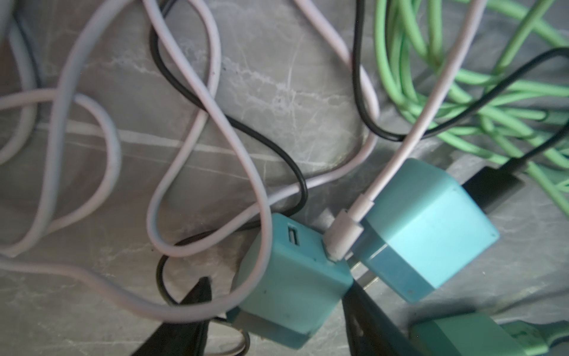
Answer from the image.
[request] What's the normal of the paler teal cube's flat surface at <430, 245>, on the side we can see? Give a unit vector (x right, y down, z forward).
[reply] x=0.06, y=0.32, z=-0.94
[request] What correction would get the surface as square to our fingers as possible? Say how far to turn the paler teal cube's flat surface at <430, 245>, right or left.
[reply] turn it 1 degree left
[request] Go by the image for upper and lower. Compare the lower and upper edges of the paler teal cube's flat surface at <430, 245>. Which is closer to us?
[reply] the upper edge
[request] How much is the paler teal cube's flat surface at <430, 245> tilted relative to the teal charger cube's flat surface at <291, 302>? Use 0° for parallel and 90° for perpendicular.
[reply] 3 degrees
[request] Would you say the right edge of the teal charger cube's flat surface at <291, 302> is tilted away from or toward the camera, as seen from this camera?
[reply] away from the camera
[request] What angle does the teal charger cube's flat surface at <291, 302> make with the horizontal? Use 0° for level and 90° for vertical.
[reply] 3 degrees
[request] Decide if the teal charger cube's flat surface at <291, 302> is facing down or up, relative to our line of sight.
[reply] down
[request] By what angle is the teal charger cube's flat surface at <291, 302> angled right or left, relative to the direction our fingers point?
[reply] 3 degrees right
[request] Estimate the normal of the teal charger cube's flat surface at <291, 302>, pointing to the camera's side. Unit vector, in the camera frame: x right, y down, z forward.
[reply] x=0.09, y=0.28, z=-0.96
